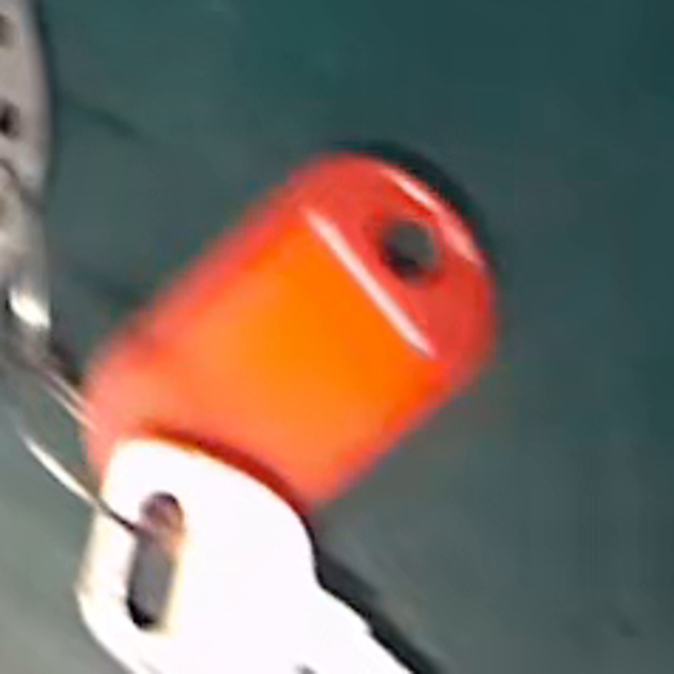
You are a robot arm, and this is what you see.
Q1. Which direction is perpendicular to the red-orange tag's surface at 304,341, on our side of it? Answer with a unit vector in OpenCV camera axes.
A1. [-0.18, 0.11, -0.98]

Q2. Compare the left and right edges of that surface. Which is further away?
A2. Left.

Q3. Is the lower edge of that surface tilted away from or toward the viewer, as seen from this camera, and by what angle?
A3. Away by 6 deg.

